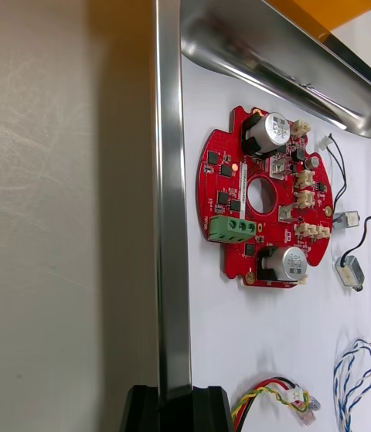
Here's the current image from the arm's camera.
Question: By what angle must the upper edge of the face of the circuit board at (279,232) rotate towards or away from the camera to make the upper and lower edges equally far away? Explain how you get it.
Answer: Normal (right, down, forward): x=0.43, y=-0.14, z=-0.89
Result: Turn it 6 degrees towards the camera.

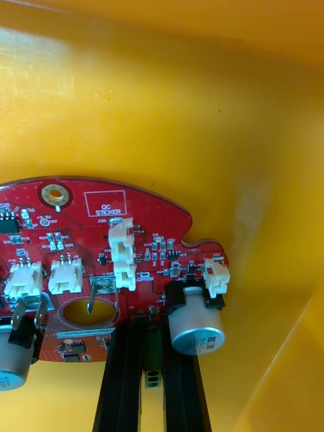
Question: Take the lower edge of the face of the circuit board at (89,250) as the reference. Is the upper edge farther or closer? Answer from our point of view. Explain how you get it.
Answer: Normal (right, down, forward): x=0.10, y=0.55, z=-0.83
Result: Closer.

